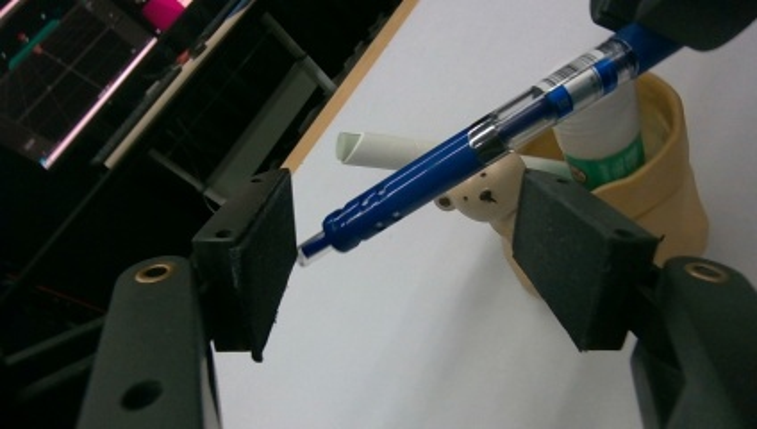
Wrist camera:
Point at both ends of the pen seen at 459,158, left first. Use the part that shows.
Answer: 297,259 and 668,27
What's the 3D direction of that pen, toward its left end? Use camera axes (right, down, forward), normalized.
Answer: [-0.84, 0.52, 0.14]
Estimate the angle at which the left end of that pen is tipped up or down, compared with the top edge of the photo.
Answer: Down by 32 deg.
